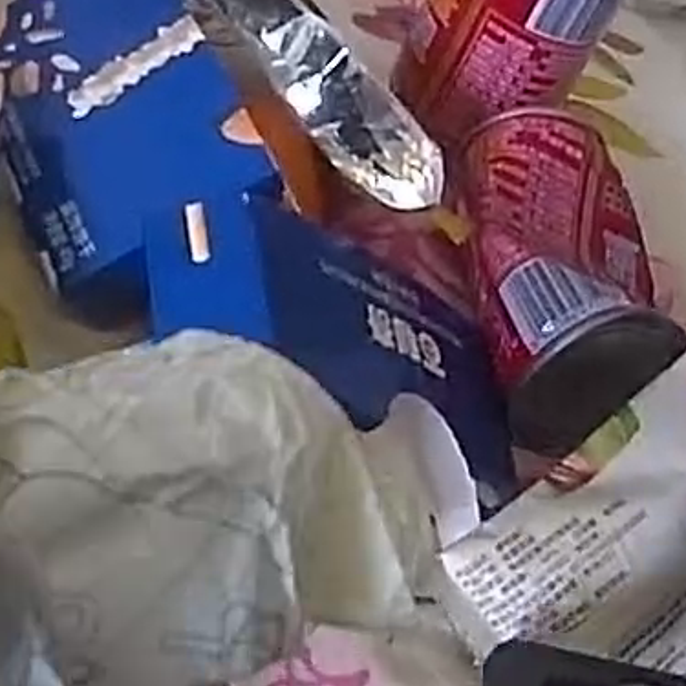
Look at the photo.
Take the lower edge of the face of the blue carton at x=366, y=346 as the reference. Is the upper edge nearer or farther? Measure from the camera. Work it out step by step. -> Normal (right, down, forward): x=0.74, y=-0.44, z=-0.50
Result: Farther
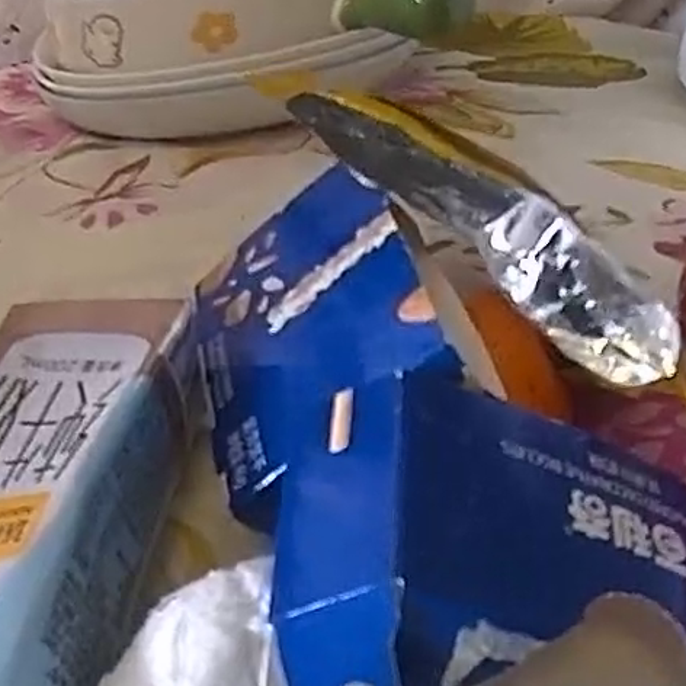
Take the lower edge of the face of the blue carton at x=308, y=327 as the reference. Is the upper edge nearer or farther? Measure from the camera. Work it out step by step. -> Normal (right, down, forward): x=-0.64, y=-0.54, z=-0.54
Result: Farther
